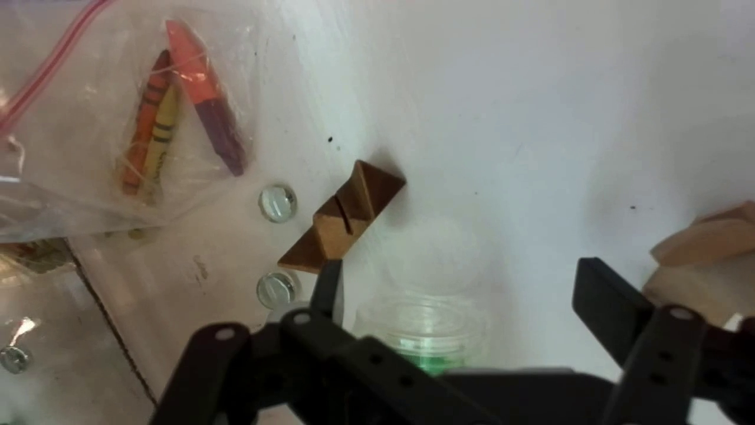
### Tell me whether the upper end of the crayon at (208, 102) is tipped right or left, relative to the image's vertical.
left

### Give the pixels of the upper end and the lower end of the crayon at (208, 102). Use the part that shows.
(171, 19) and (240, 175)

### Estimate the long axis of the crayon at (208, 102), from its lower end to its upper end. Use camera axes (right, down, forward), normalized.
(-0.36, -0.92, -0.16)

